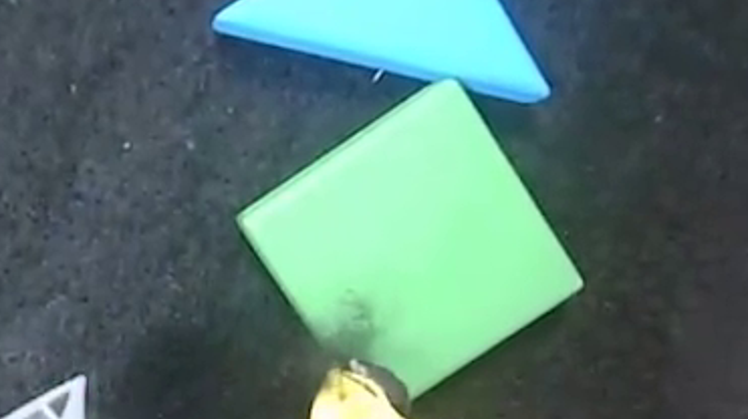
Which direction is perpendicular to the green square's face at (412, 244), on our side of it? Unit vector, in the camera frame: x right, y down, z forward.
[0.22, 0.05, -0.97]

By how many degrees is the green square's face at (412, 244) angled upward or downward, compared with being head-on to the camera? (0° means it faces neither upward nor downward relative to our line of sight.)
5 degrees downward

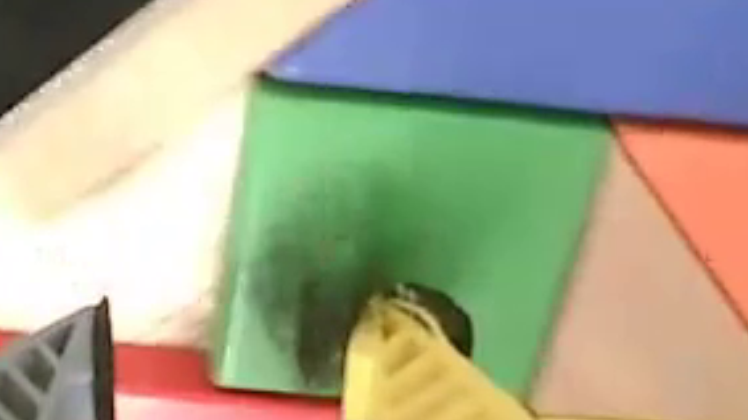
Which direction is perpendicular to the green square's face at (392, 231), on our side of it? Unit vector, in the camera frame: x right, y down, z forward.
[0.16, 0.52, -0.84]

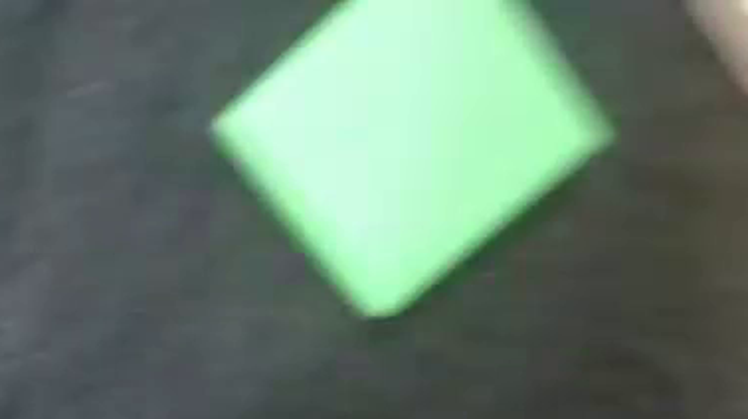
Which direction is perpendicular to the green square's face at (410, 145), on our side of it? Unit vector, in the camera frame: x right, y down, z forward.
[0.18, -0.01, -0.98]

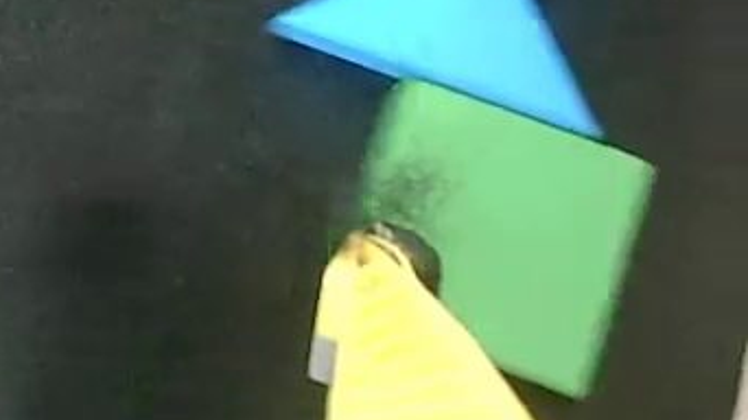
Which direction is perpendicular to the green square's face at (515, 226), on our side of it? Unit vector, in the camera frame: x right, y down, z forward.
[0.30, 0.04, -0.95]

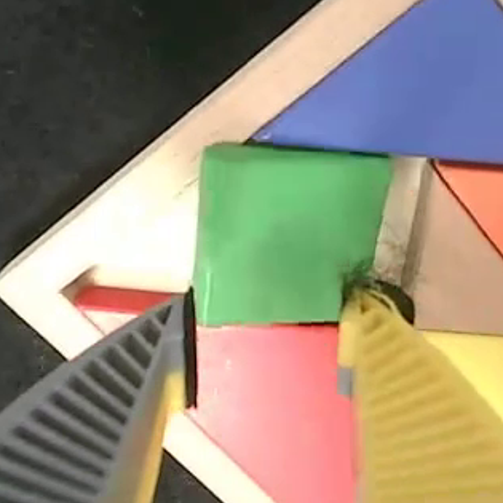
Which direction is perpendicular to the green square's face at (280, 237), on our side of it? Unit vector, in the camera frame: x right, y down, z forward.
[0.26, 0.30, -0.92]

